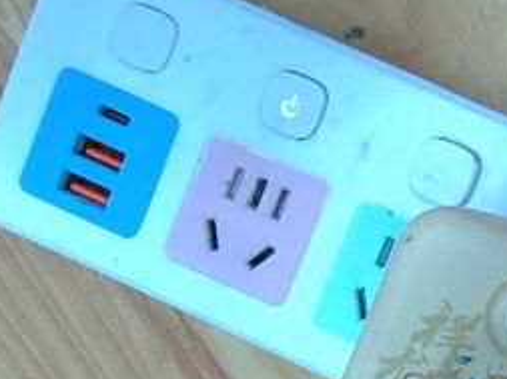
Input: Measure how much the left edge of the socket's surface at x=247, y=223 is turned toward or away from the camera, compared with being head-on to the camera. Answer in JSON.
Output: {"direction": "away", "degrees": 27}
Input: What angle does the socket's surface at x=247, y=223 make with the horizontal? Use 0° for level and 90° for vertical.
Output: 1°.
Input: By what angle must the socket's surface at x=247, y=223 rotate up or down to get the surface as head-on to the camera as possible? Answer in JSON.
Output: {"turn": "down", "degrees": 3}
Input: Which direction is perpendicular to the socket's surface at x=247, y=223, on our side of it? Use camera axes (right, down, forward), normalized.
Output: [-0.45, -0.08, -0.89]
